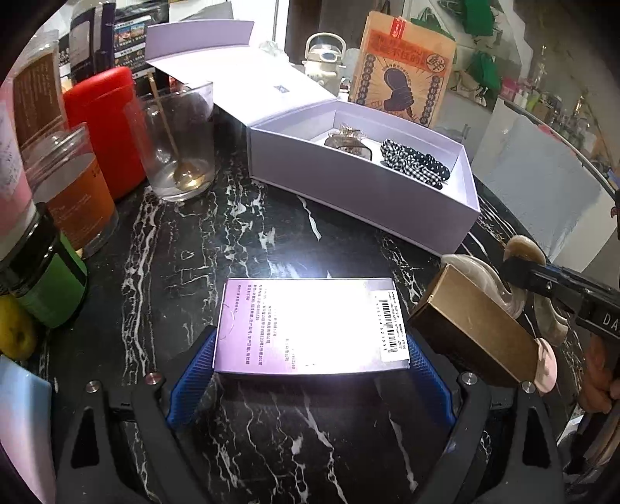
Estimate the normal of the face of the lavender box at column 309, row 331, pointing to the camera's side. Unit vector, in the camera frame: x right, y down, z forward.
x=0.03, y=-0.61, z=-0.79

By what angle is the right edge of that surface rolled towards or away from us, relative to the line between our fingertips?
0°.

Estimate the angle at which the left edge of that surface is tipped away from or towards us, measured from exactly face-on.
Towards us by 1°.

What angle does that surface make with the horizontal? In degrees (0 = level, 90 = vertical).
6°.

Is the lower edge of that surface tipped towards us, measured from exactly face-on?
Yes.

